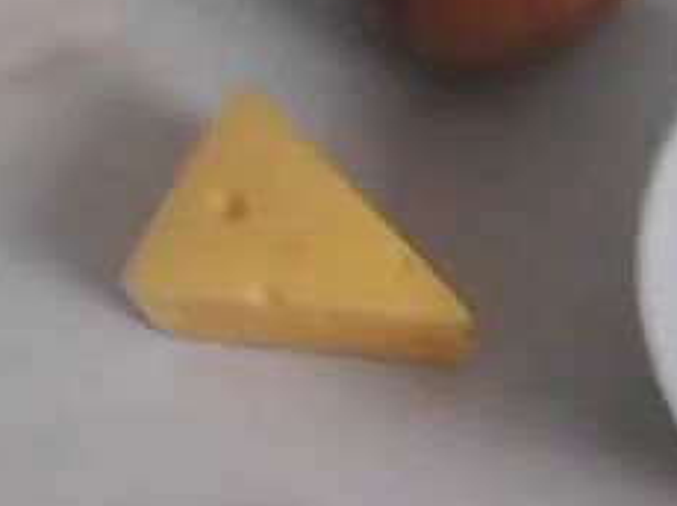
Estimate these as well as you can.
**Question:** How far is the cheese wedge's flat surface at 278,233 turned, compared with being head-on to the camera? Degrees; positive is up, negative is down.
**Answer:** 18

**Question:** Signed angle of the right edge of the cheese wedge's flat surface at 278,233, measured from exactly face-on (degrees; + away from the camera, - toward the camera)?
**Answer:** -6

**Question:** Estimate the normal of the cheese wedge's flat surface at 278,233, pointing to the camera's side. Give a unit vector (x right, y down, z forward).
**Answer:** (-0.06, -0.29, -0.95)

